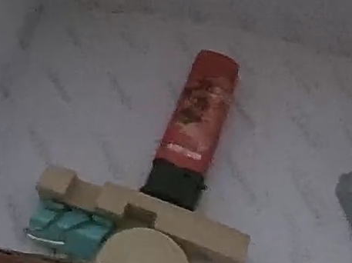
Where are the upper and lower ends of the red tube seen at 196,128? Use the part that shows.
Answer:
220,53 and 169,203
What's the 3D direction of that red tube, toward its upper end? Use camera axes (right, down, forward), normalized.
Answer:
[0.29, -0.73, 0.62]
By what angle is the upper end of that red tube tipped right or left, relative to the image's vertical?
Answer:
19° right
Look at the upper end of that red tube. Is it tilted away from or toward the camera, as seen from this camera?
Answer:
away from the camera
